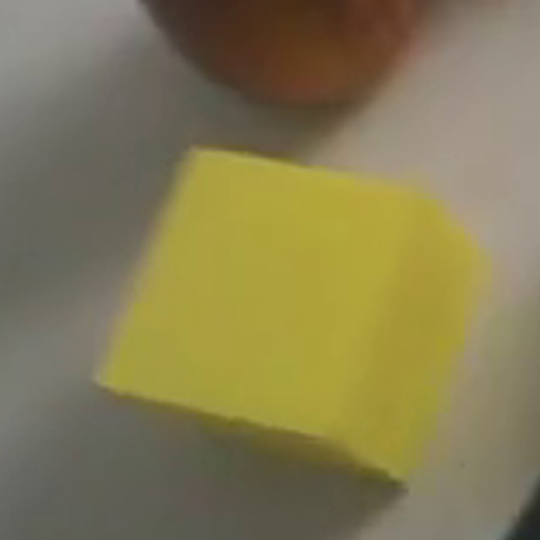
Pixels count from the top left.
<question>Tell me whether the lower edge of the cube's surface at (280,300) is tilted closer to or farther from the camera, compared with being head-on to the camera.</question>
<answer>closer</answer>
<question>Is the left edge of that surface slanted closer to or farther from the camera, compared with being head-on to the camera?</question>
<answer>farther</answer>
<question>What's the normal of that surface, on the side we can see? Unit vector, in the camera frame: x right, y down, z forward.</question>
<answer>(-0.43, -0.34, -0.84)</answer>
